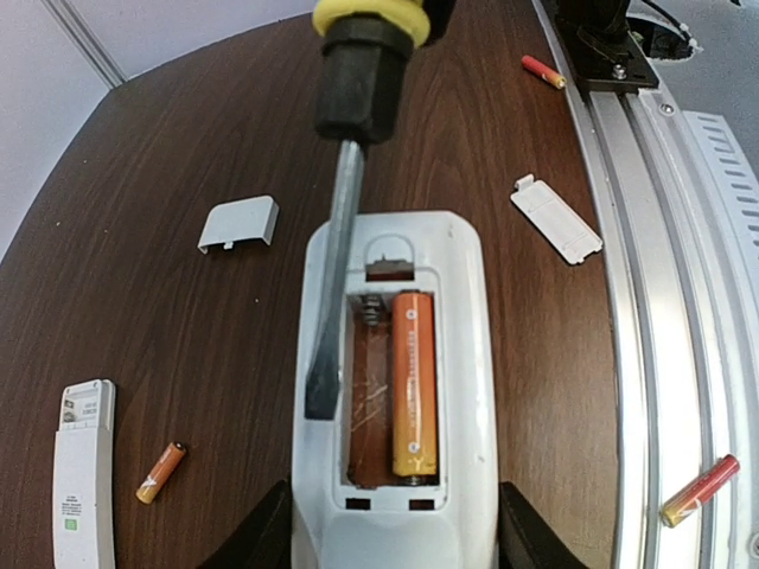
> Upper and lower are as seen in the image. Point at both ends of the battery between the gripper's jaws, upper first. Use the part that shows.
(412, 292) and (416, 483)
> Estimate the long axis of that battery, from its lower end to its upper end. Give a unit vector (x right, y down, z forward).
(0.01, -0.91, 0.42)
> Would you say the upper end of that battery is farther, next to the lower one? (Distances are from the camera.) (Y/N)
Y
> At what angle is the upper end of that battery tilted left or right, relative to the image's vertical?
Left by 1 degree
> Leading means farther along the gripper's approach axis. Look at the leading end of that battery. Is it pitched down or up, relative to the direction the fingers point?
Up
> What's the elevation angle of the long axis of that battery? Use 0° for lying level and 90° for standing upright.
4 degrees
